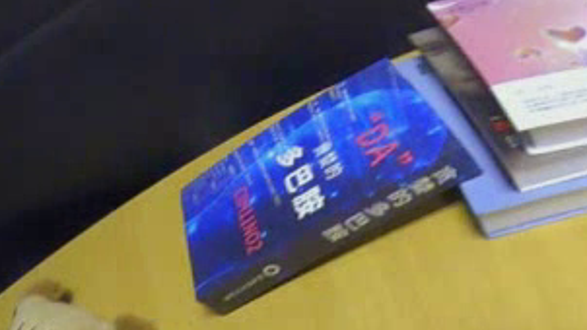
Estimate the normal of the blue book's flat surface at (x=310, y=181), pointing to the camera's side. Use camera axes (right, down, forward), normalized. x=-0.60, y=-0.57, z=-0.56
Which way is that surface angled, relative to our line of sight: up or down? Up.
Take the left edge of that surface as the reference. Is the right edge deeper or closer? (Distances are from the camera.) Closer.
